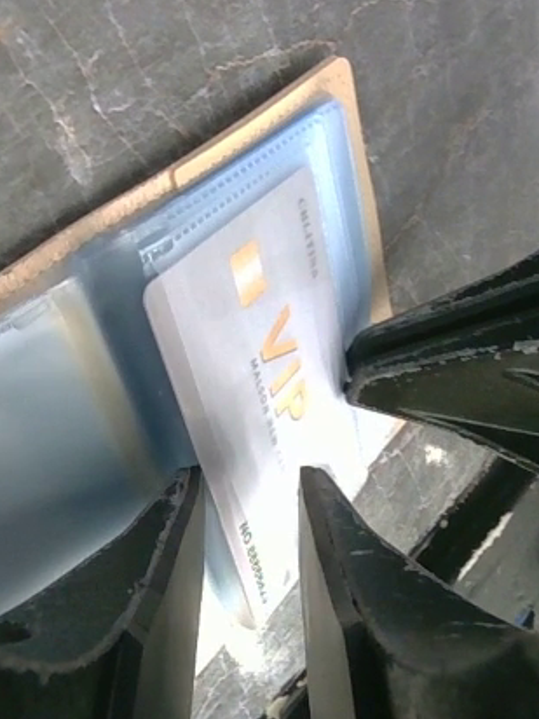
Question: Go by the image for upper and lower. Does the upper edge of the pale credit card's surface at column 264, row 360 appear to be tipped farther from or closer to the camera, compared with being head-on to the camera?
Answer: Closer

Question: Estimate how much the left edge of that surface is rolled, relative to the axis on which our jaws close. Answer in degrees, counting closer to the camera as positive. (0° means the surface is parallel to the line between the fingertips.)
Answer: 47

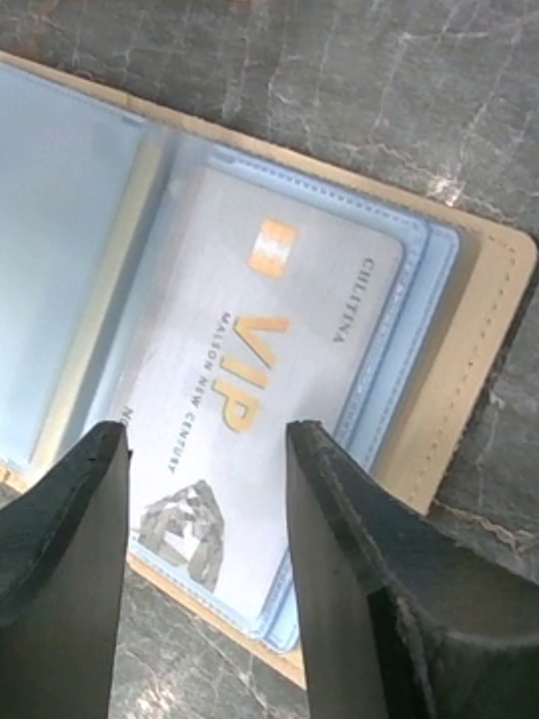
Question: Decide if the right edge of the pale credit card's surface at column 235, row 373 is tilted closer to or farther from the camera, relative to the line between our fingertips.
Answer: Closer

